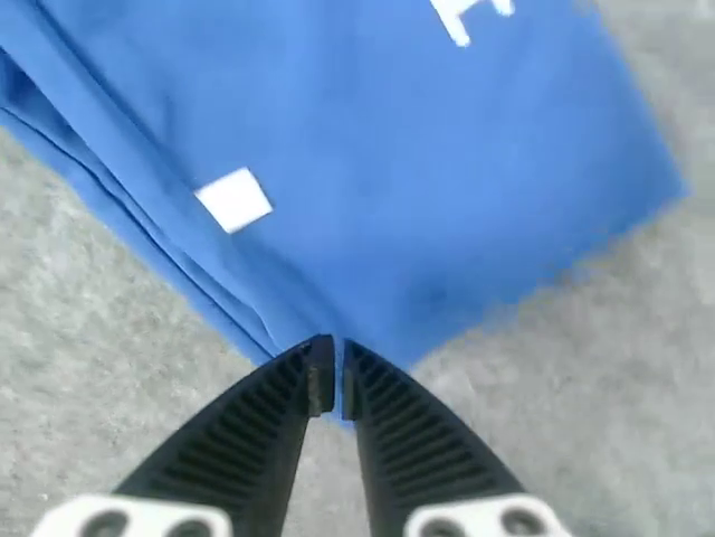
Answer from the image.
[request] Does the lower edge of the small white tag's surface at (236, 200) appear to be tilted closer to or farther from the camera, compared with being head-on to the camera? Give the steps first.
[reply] Normal (right, down, forward): x=0.06, y=0.33, z=-0.94
Result: Farther from the camera.
